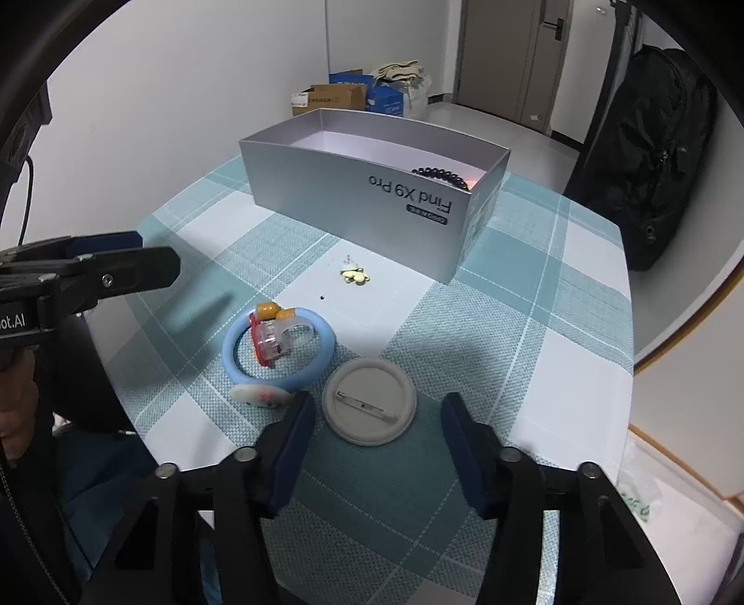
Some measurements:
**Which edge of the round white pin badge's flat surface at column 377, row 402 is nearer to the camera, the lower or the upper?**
The lower edge.

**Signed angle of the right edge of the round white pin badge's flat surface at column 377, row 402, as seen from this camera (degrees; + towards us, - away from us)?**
0

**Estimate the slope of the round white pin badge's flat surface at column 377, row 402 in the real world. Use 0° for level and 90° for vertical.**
1°.

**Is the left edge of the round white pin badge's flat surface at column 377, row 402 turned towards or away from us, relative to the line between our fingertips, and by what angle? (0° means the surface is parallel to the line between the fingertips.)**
0°.

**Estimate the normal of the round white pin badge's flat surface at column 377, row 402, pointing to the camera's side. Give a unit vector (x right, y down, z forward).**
x=-0.02, y=-0.64, z=-0.77

